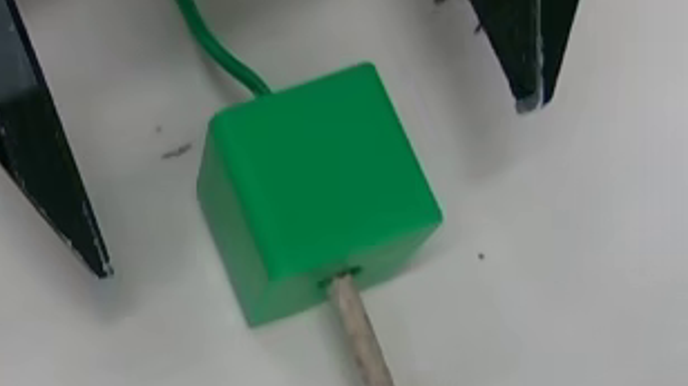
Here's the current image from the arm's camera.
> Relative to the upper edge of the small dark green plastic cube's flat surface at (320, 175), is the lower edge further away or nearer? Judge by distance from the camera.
nearer
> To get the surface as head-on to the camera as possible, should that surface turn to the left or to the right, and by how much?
turn it 10 degrees left
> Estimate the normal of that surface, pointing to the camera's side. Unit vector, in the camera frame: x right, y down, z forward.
x=0.18, y=-0.35, z=-0.92
